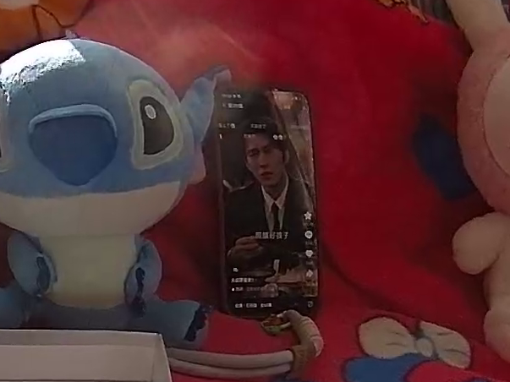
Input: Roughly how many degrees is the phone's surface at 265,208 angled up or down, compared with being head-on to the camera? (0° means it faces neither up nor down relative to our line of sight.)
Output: up by 3 degrees
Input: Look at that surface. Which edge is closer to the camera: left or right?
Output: the left edge
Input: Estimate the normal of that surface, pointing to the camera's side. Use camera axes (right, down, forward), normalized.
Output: x=0.28, y=-0.09, z=-0.96
